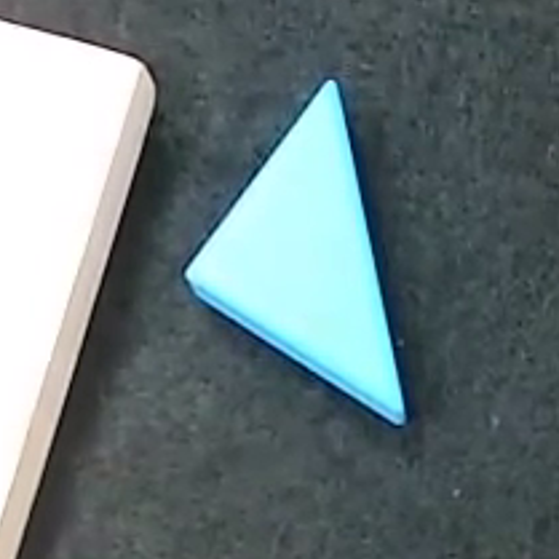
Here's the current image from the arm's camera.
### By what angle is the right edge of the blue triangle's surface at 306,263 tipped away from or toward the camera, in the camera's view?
6° toward the camera

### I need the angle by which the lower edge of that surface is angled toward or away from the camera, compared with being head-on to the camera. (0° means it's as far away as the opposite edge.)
19° toward the camera

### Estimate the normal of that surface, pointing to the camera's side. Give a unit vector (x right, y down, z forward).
[-0.11, -0.32, -0.94]

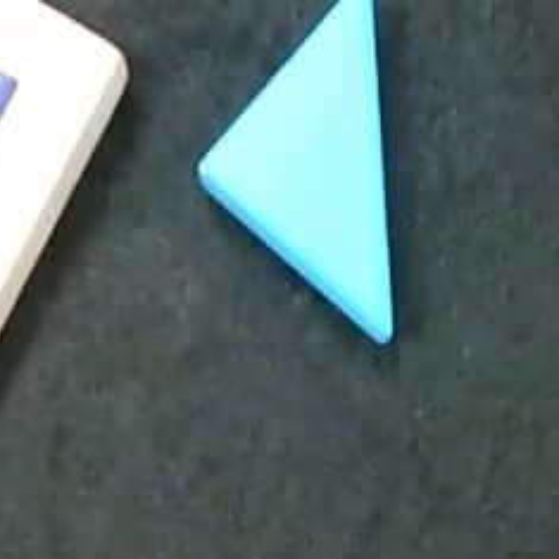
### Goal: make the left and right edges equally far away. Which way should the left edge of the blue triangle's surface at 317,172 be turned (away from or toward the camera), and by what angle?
turn it 4° away from the camera

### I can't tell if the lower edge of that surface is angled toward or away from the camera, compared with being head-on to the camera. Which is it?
toward the camera

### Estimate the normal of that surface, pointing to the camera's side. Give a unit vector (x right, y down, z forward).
[0.04, -0.16, -0.99]

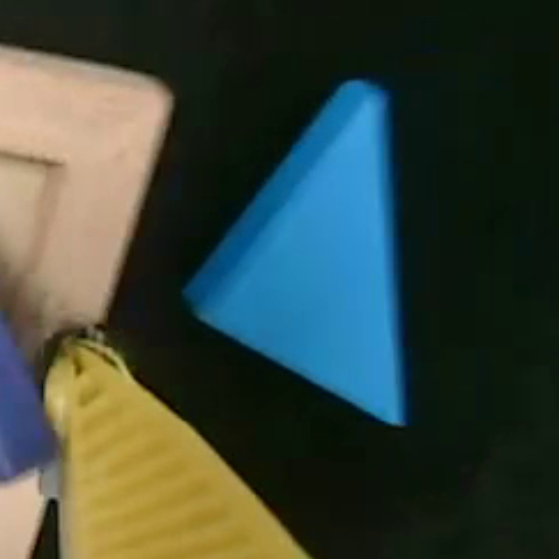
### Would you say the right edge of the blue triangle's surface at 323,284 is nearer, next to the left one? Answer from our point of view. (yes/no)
no

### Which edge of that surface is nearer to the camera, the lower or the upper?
the upper edge

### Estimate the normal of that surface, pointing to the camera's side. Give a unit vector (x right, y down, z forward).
[0.38, 0.45, -0.81]

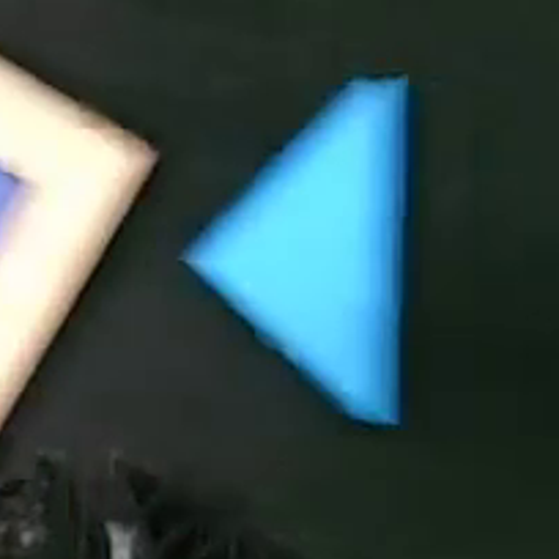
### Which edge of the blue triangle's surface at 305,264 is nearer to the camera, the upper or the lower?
the upper edge

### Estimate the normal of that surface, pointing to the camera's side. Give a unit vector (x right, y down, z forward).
[0.09, 0.17, -0.98]

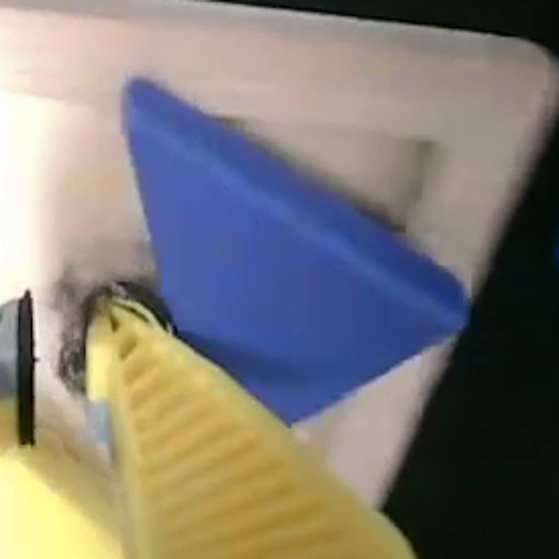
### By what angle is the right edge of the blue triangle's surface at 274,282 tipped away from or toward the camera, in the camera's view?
1° away from the camera

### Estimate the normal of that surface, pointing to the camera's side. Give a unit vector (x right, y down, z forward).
[0.02, 0.60, -0.80]

